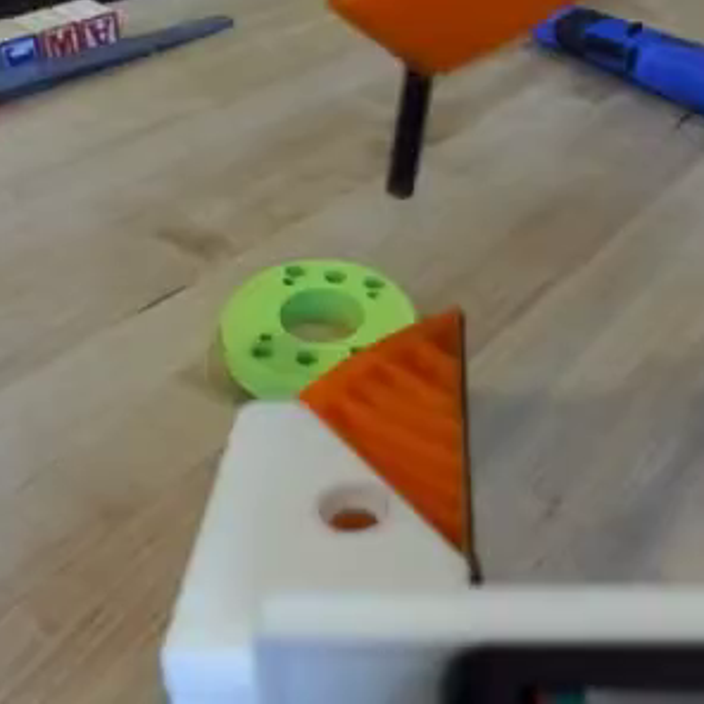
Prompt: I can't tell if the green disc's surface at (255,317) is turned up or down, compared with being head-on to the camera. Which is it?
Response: up

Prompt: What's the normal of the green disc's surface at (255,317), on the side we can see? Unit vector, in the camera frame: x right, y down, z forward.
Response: x=0.01, y=-0.73, z=-0.69

